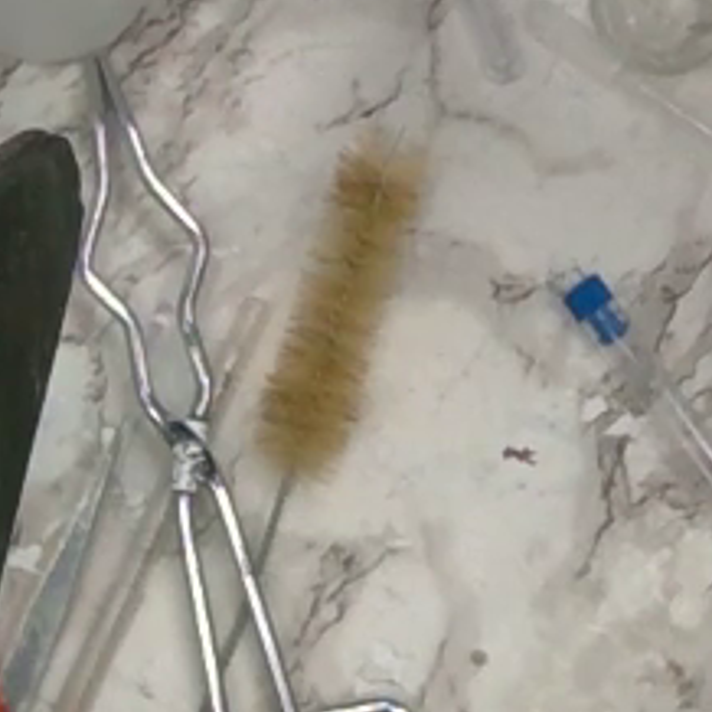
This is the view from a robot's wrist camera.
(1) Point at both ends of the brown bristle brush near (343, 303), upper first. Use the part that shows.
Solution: (395, 140) and (288, 476)
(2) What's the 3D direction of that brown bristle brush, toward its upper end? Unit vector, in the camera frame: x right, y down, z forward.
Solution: x=0.28, y=-0.93, z=0.23
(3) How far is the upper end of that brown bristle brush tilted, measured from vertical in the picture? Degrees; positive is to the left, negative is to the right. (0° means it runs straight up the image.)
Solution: -18
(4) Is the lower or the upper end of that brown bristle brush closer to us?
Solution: the lower end
